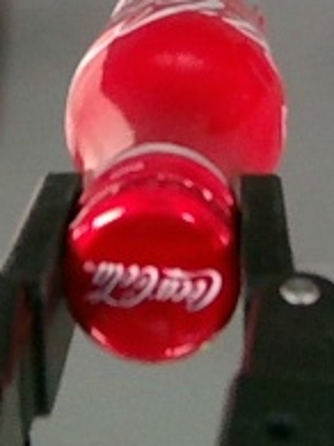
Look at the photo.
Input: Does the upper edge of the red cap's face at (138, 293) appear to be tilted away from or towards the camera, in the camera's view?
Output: Towards the camera.
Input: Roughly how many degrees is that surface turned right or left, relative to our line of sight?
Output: 8 degrees left.
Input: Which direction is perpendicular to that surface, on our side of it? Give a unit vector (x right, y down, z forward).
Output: [-0.09, 0.40, -0.91]
